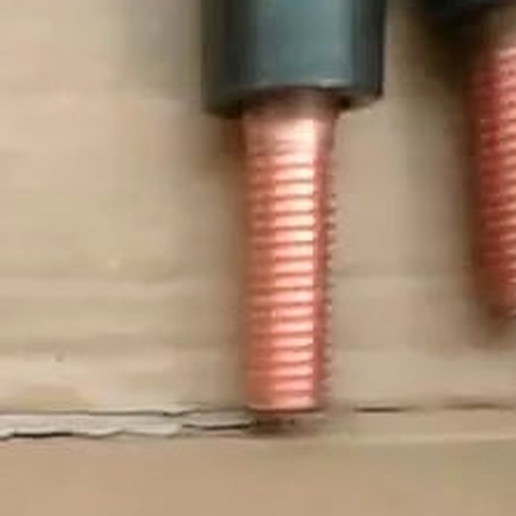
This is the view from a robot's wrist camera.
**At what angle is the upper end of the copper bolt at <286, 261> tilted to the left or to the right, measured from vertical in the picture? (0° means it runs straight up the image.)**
Right by 1°.

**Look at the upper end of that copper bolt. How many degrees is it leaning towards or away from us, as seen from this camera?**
Away by 1°.

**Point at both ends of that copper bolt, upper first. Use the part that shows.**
<290, 90> and <283, 421>

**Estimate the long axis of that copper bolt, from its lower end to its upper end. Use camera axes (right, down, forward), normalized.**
(0.00, -1.00, 0.03)

